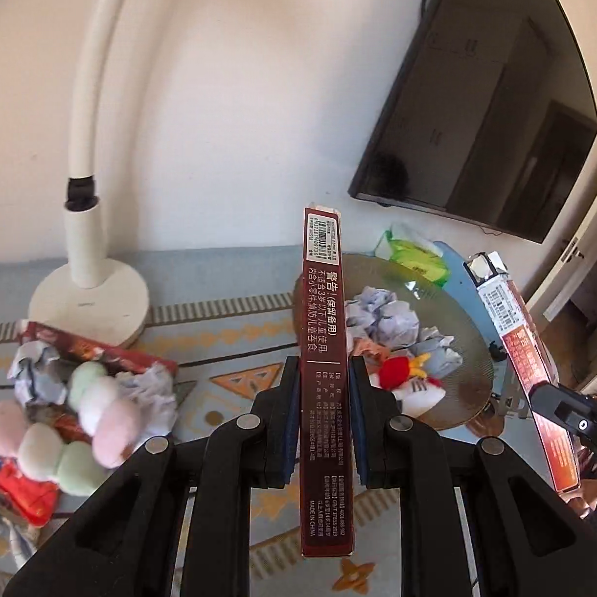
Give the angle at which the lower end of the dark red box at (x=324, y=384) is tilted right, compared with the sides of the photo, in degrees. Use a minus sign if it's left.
1
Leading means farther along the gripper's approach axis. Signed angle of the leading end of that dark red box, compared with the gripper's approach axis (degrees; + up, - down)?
41
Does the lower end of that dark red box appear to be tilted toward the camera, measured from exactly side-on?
Yep.
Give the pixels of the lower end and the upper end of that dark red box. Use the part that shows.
(x=326, y=557) and (x=322, y=206)
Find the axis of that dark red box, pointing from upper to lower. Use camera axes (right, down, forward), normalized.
[-0.04, 0.85, -0.52]
